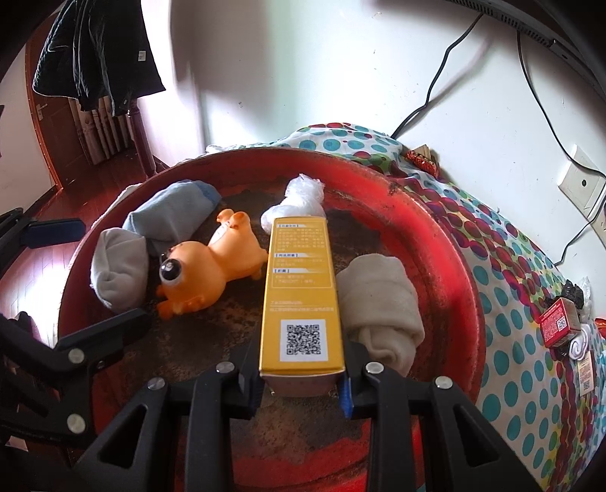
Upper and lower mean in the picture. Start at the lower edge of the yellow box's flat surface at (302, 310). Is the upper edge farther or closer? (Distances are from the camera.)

Farther

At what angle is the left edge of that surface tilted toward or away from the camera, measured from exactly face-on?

Toward the camera by 2 degrees

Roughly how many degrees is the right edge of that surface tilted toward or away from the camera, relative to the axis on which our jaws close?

0 degrees

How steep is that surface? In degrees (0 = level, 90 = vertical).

4 degrees

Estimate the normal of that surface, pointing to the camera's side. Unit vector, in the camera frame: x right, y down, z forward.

(0.03, -0.70, -0.71)

